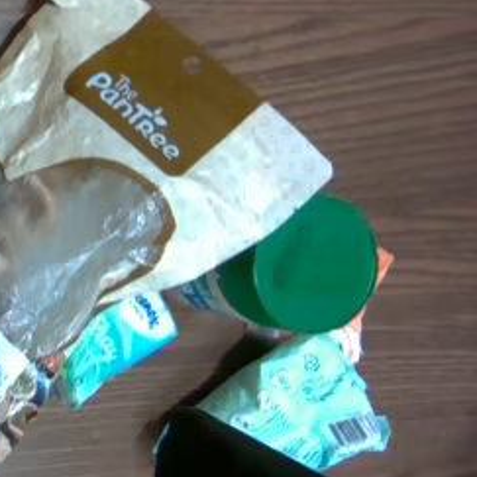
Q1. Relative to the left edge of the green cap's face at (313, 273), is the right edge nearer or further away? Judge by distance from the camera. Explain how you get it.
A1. Normal (right, down, forward): x=0.61, y=0.07, z=-0.79
Result: further away

